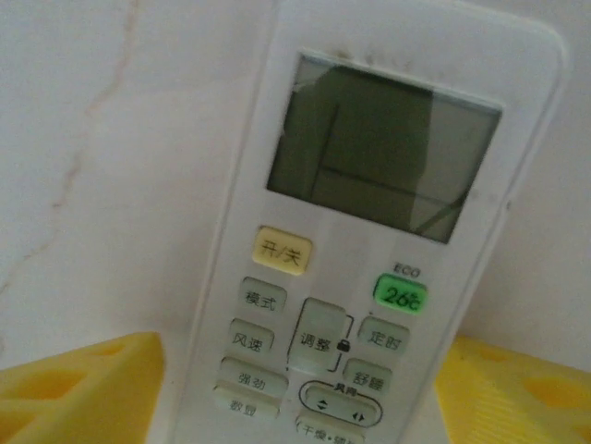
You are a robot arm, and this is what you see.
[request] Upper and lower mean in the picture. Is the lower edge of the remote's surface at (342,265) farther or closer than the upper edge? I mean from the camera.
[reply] Farther
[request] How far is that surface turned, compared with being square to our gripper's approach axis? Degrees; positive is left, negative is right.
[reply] 8
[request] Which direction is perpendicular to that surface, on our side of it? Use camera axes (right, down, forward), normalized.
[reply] (-0.13, 0.20, -0.97)
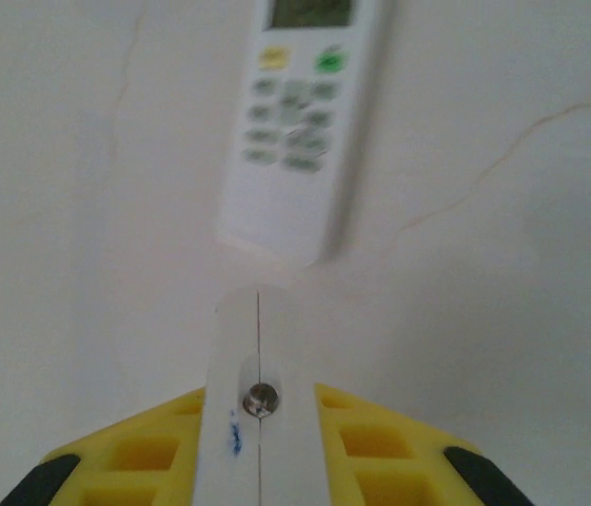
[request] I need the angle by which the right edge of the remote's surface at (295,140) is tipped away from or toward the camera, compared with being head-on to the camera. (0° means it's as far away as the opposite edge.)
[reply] 32 degrees toward
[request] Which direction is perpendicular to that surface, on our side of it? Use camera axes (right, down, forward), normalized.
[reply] (-0.53, 0.06, -0.85)
